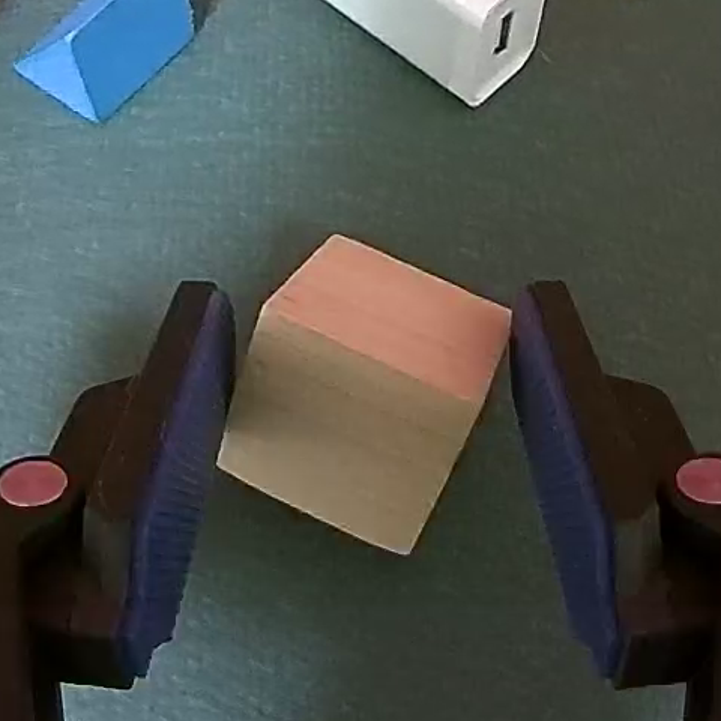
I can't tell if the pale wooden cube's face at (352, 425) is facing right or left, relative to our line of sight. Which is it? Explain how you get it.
Normal (right, down, forward): (-0.35, 0.53, -0.77)
Result: left

